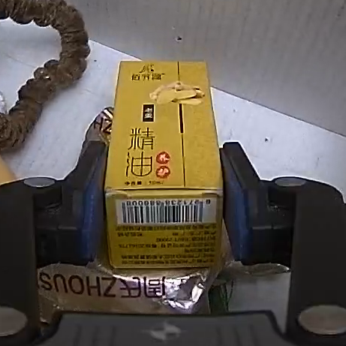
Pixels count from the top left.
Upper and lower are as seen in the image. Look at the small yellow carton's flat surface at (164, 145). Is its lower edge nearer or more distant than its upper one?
nearer
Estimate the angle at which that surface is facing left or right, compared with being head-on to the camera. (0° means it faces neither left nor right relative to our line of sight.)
2° left
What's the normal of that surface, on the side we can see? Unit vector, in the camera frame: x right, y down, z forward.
(-0.02, -0.71, -0.71)
